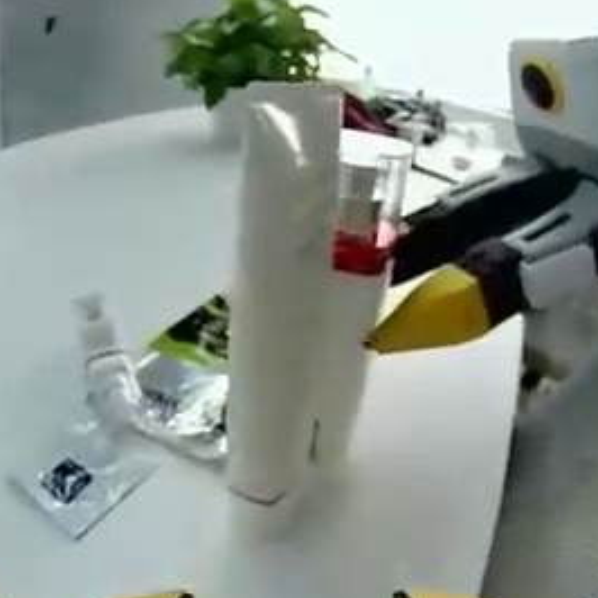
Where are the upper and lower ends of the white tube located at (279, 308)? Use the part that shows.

(298, 82) and (261, 535)

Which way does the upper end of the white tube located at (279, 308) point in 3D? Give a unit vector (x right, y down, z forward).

[0.09, -0.87, -0.48]

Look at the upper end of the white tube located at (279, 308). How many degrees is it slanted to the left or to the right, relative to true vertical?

to the left by 1 degree

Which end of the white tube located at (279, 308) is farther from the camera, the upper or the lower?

the lower end

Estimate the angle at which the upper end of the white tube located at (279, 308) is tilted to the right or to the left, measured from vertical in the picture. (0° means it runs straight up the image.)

to the right by 5 degrees

